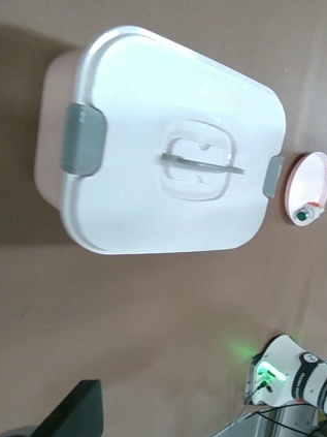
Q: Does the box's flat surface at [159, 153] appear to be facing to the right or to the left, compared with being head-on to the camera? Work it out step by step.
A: Normal (right, down, forward): (0.62, 0.27, -0.74)
Result: to the right
